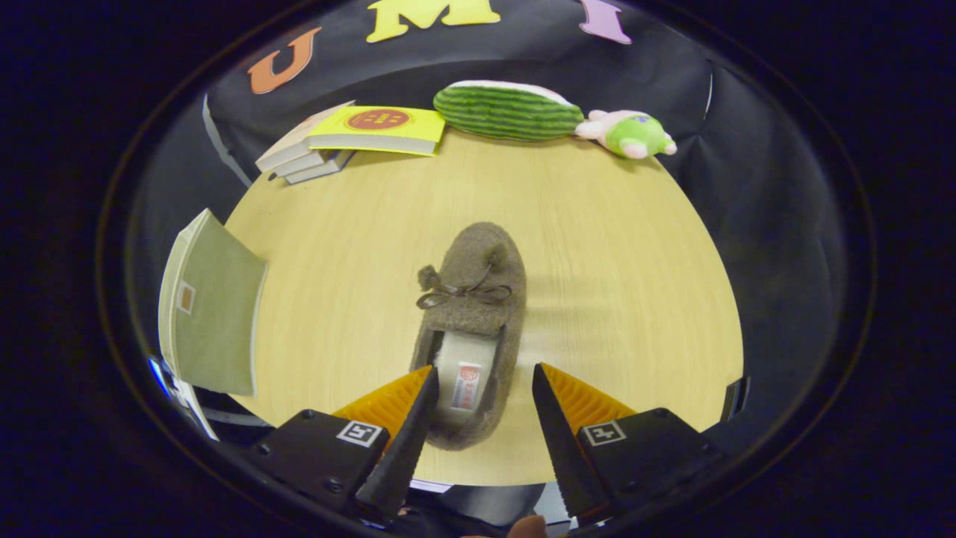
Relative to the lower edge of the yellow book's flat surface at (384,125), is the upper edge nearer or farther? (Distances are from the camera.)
Farther

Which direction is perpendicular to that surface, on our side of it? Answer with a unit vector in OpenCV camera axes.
[0.33, -0.41, -0.85]

